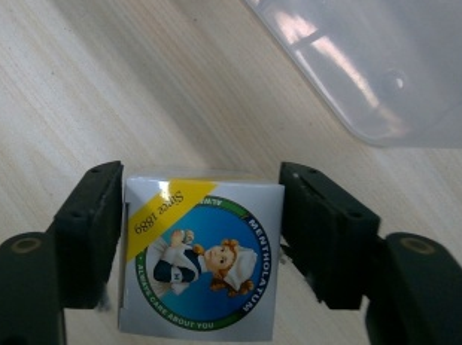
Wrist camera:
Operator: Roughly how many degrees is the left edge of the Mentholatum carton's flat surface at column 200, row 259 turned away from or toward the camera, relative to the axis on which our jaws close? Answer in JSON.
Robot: {"direction": "away", "degrees": 1}
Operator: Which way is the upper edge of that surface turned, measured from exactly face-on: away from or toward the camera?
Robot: toward
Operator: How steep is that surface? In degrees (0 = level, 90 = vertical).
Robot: 2 degrees
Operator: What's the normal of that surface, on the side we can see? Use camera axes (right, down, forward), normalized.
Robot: x=0.17, y=0.10, z=-0.98
